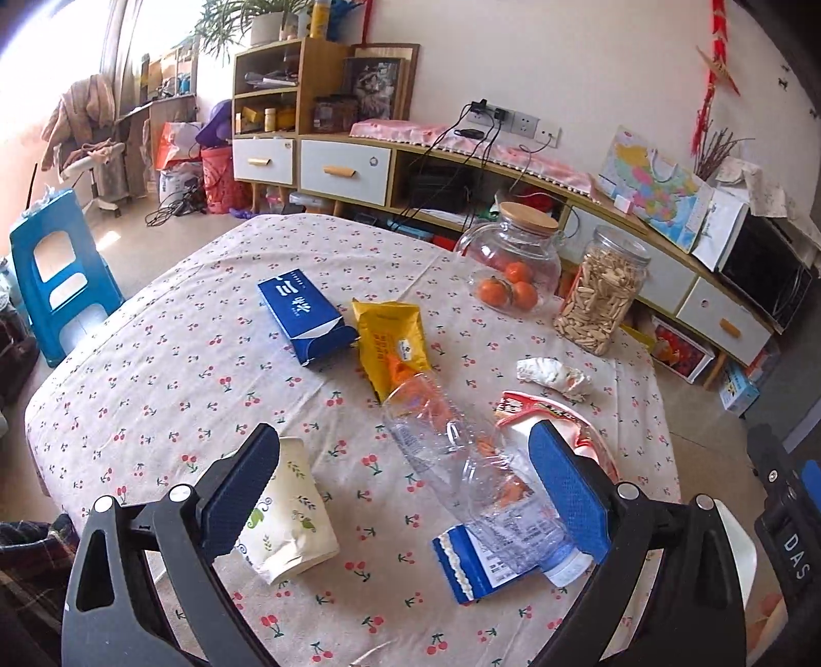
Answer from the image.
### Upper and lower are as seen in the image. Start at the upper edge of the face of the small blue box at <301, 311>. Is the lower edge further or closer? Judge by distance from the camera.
Closer

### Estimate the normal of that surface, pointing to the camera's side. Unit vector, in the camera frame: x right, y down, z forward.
(0.09, -0.72, -0.69)

